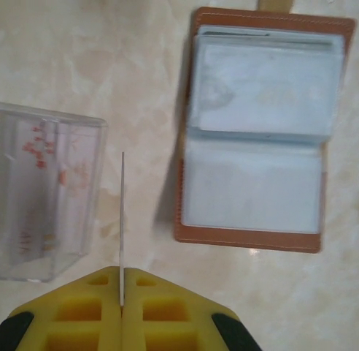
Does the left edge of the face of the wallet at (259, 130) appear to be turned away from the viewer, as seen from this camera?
no

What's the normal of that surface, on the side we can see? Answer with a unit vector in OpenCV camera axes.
x=0.20, y=0.15, z=-0.97

